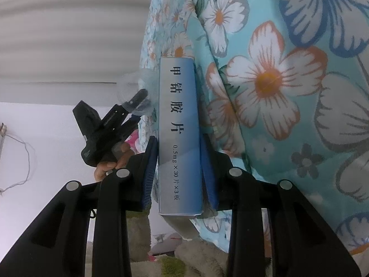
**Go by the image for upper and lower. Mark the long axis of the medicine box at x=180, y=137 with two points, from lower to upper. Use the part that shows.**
x=182, y=217 and x=177, y=57

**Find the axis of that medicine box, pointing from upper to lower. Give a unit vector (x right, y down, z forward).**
(0.04, 0.96, -0.29)

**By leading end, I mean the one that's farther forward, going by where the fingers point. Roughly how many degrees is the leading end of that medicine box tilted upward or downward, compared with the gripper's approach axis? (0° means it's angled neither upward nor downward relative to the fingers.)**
Up by 45°.

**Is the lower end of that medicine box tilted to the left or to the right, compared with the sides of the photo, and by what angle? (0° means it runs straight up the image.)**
Right by 2°.

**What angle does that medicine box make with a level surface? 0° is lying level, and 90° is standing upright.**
6°.

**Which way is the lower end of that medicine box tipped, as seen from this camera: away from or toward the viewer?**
Toward.

